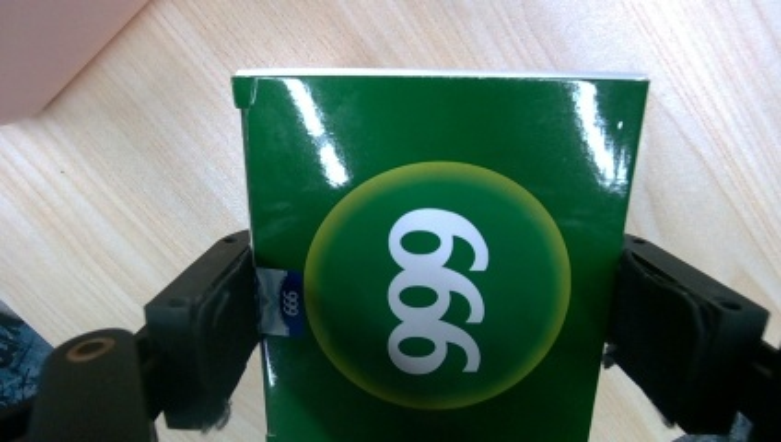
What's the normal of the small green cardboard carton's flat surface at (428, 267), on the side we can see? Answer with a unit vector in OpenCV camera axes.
[-0.04, 0.27, -0.96]
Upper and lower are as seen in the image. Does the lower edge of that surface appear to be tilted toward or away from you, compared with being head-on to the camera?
Away from me
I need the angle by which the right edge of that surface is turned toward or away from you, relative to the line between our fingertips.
Toward me by 3°
